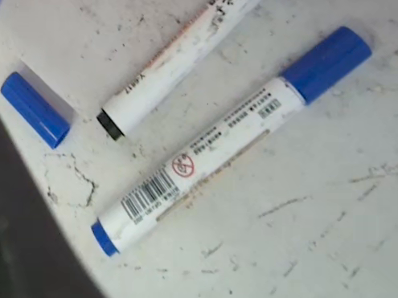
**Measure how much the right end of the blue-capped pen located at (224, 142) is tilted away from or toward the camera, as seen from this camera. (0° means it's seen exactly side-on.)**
5° away

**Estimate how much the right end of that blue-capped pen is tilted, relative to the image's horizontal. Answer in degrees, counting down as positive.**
-37

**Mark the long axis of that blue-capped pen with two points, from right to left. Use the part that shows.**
(361, 37) and (95, 240)

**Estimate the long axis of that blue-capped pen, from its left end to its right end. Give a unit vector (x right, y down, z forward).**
x=0.79, y=-0.61, z=0.04

